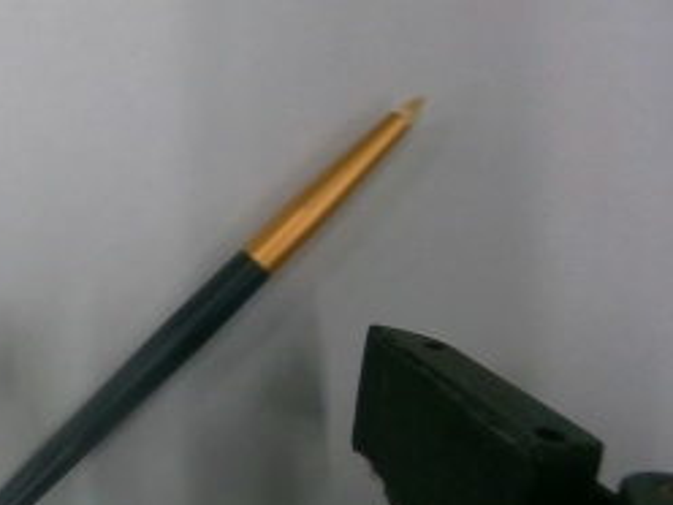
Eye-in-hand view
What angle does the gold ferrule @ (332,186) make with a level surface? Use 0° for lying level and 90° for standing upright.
6°
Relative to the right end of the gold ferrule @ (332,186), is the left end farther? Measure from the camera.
No
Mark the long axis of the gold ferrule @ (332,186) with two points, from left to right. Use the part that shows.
(256,261) and (419,99)
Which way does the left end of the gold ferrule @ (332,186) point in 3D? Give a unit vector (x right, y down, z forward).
x=-0.65, y=0.69, z=-0.33
